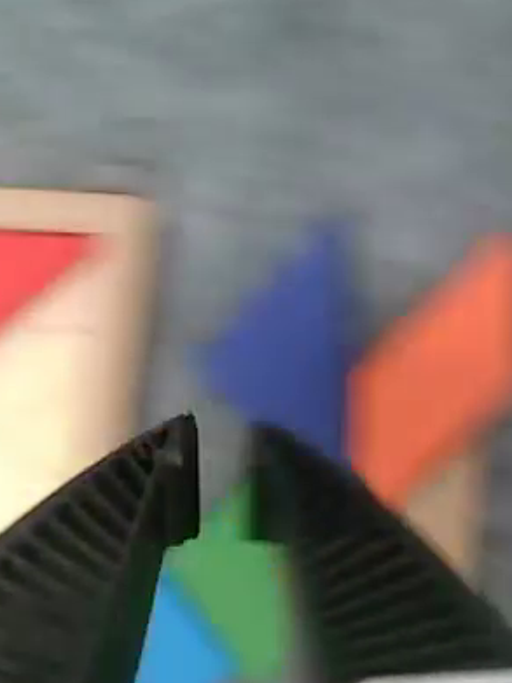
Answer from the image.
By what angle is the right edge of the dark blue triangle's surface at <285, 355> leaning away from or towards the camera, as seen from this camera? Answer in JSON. {"direction": "away", "degrees": 6}
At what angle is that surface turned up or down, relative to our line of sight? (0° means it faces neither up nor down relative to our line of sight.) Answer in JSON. {"direction": "up", "degrees": 5}
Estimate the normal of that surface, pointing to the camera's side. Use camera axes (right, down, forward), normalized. [0.07, -0.10, -0.99]
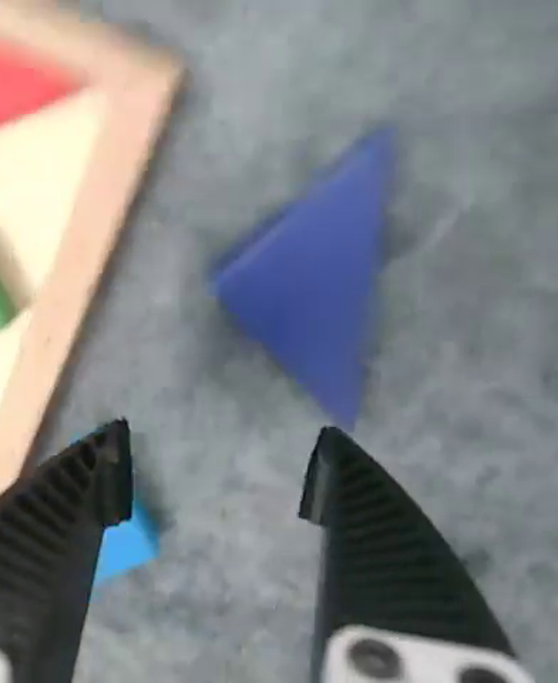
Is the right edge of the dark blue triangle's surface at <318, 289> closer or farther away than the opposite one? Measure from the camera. farther away
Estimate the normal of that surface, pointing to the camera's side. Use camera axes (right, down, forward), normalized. [0.19, 0.35, -0.92]
